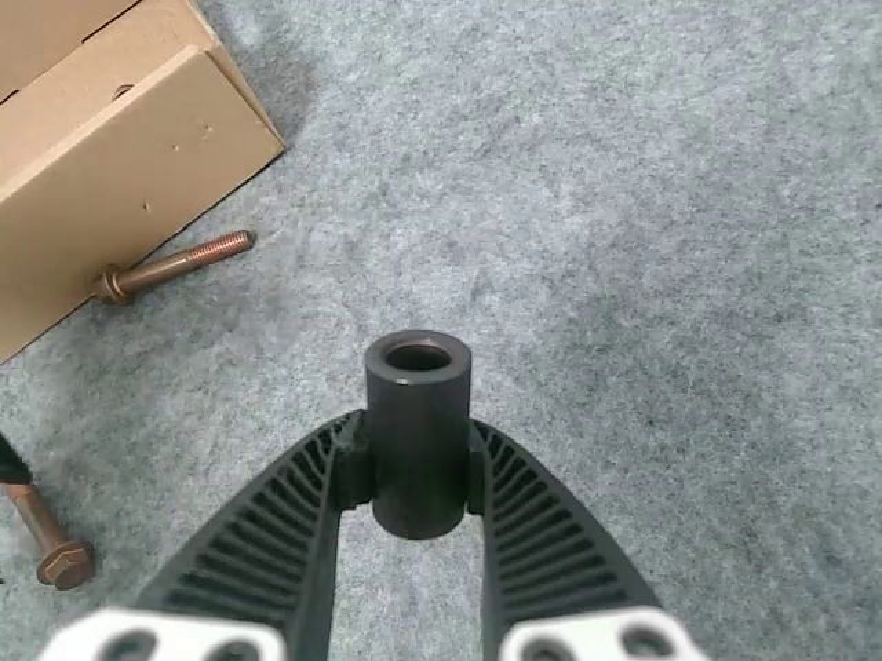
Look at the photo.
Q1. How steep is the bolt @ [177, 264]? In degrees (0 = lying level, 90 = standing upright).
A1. 5°

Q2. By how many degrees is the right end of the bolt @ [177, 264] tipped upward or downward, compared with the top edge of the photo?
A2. Upward by 19°

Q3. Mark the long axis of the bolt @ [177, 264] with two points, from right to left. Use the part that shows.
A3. [254, 237] and [93, 294]

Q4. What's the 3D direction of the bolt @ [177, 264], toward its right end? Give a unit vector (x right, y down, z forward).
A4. x=0.94, y=-0.32, z=-0.07

